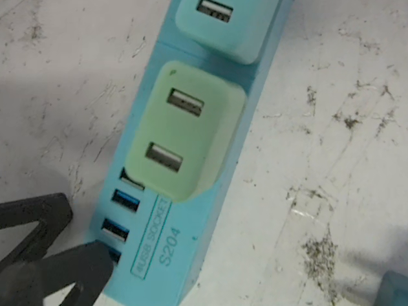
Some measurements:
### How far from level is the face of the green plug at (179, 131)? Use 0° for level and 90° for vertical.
1 degree

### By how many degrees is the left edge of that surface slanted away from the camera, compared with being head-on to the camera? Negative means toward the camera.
17

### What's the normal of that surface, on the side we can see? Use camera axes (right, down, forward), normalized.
(-0.24, 0.10, -0.96)

